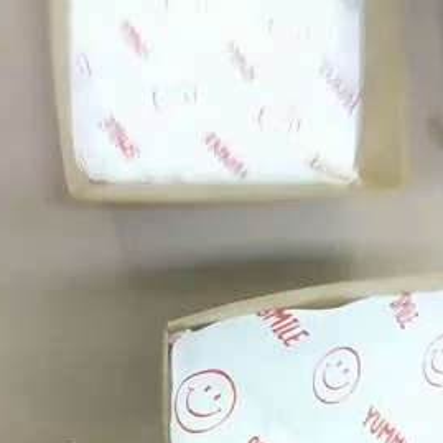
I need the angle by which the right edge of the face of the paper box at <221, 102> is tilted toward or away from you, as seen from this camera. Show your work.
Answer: Normal (right, down, forward): x=0.17, y=-0.01, z=-0.99
Result: Away by 10°.
